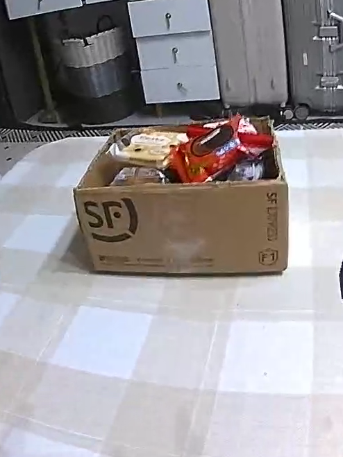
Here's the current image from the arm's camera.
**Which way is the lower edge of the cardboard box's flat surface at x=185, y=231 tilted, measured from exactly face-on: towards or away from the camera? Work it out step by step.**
Normal (right, down, forward): x=-0.15, y=0.57, z=-0.81
Result: away

